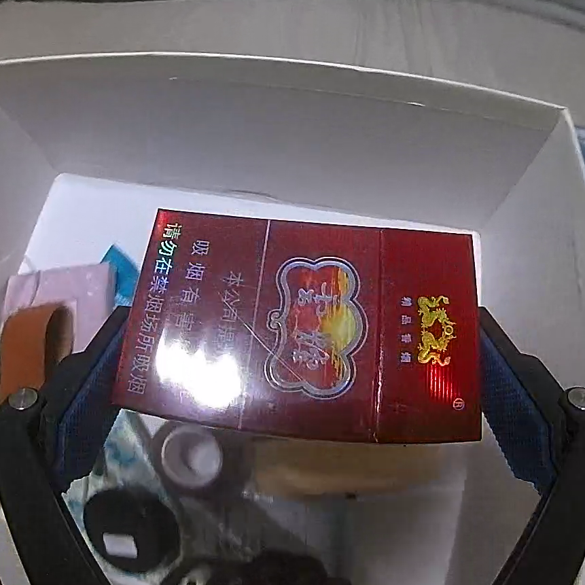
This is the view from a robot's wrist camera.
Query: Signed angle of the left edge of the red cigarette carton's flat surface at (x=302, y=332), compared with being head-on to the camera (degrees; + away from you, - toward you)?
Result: 0
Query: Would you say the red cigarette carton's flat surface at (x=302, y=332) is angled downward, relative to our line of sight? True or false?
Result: false
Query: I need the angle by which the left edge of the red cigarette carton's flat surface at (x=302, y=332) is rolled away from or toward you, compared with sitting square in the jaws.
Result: 1° away from me
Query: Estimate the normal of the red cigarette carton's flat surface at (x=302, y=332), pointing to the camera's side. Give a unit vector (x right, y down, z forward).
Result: [-0.03, -0.33, -0.94]
